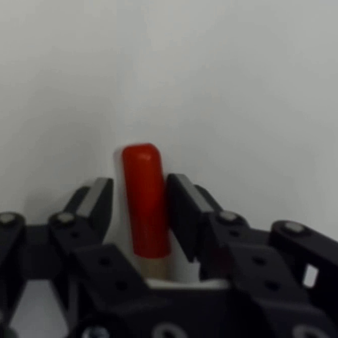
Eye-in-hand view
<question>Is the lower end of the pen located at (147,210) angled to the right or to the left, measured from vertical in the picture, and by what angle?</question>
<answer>7° right</answer>
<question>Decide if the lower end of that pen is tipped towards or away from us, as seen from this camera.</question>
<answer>away</answer>
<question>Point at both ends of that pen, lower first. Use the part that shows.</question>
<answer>(155,280) and (138,143)</answer>
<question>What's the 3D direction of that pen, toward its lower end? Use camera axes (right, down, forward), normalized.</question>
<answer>(0.11, 0.99, 0.13)</answer>
